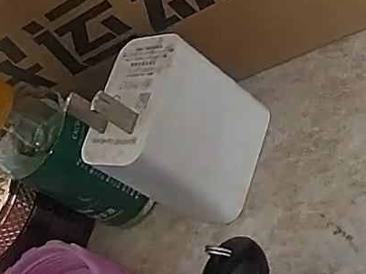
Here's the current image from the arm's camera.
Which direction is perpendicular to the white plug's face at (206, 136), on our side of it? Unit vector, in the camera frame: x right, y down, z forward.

[0.70, 0.00, -0.72]

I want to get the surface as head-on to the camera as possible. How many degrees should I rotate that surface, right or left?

Turn it 46° left.

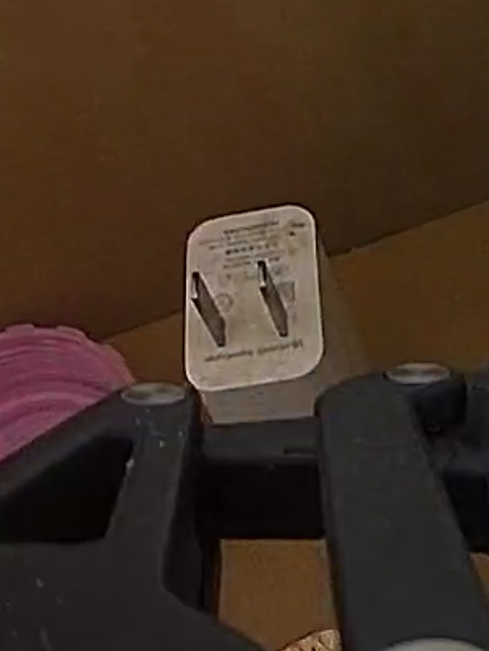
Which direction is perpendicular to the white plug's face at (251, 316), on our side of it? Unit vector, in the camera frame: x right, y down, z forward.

[-0.28, -0.58, -0.77]

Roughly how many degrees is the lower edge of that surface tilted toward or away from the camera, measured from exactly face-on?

37° toward the camera.

